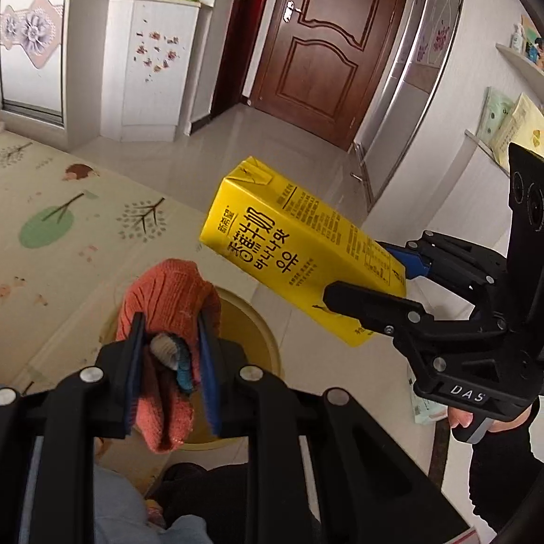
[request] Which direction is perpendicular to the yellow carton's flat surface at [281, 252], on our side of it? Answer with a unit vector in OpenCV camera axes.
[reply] [-0.32, 0.58, -0.75]
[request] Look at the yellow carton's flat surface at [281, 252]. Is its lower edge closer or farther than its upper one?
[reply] Farther.
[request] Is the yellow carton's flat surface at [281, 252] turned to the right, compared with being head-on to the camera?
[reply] No.
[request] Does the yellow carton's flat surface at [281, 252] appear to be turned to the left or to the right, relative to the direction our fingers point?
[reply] To the left.
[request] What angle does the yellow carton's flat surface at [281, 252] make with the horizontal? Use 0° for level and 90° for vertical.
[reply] 88°.
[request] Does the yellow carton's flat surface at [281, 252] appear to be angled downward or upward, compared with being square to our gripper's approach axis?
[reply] Downward.
